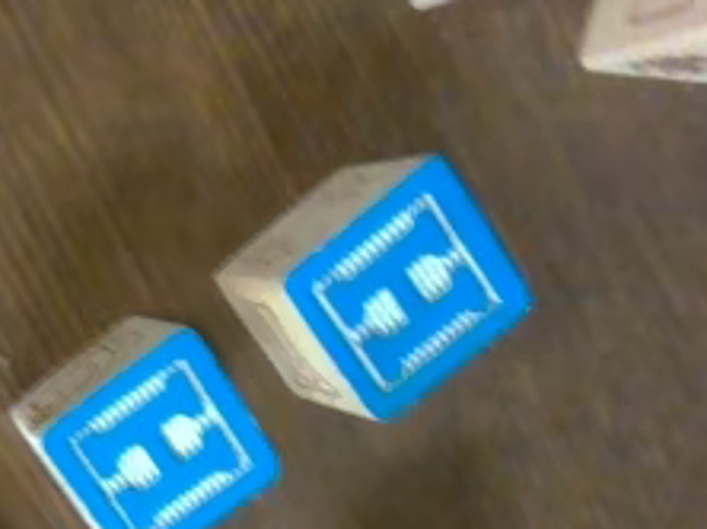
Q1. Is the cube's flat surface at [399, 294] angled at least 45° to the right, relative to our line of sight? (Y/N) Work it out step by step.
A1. Normal (right, down, forward): [0.43, 0.04, -0.90]
Result: N

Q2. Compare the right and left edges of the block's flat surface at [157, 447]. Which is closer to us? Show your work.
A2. Normal (right, down, forward): [0.44, 0.04, -0.90]
Result: Left

